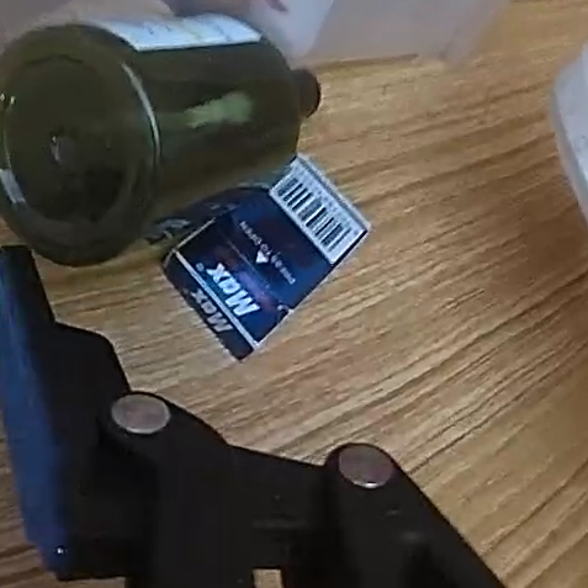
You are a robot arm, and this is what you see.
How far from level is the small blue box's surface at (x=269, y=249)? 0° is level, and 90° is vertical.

1 deg

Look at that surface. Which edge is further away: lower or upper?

the upper edge

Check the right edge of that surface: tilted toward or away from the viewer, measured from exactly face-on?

away from the viewer

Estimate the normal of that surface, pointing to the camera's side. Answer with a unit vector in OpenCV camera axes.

(0.49, -0.44, -0.75)

